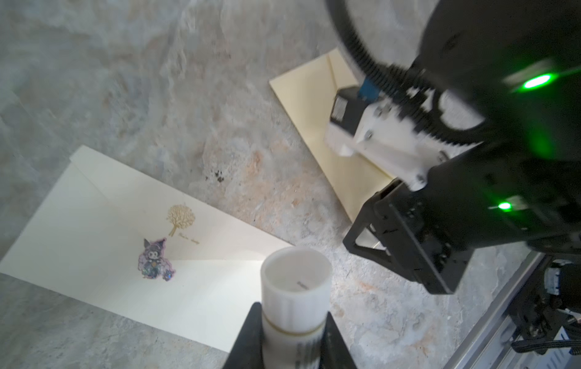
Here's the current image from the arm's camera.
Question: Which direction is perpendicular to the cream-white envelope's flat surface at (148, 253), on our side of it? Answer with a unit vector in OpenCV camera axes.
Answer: (0.27, -0.18, -0.95)

